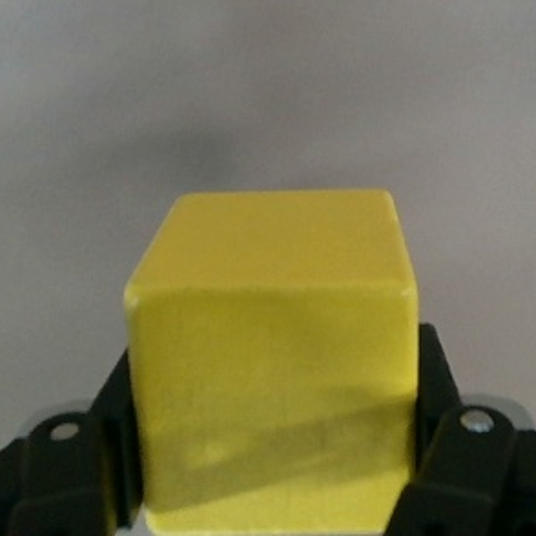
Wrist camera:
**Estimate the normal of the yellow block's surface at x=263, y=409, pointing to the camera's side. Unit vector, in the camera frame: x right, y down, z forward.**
x=-0.09, y=0.40, z=-0.91

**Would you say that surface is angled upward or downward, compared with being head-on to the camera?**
downward

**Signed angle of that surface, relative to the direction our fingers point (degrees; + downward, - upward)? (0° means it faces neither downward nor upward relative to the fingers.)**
4

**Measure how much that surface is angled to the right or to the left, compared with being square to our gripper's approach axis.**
1 degree to the left

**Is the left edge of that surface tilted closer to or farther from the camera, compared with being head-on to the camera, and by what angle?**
6 degrees farther from the camera

